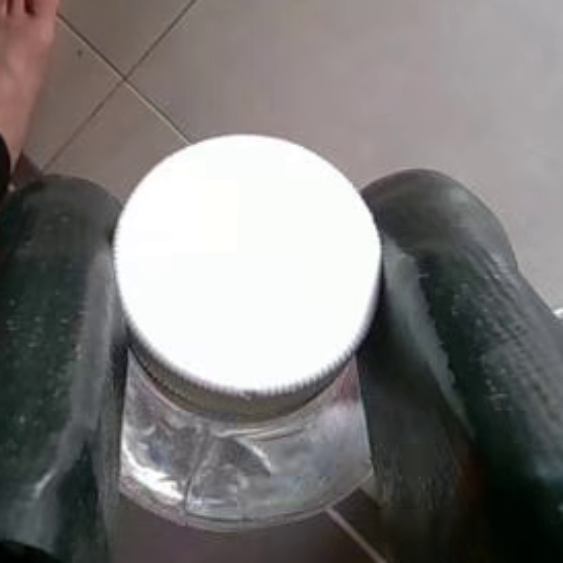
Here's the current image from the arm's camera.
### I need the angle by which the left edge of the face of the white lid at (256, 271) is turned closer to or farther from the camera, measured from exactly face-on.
3 degrees closer to the camera

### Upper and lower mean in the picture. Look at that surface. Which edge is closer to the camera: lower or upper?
the lower edge

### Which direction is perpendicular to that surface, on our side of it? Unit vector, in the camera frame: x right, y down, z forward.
(0.08, -0.36, -0.93)

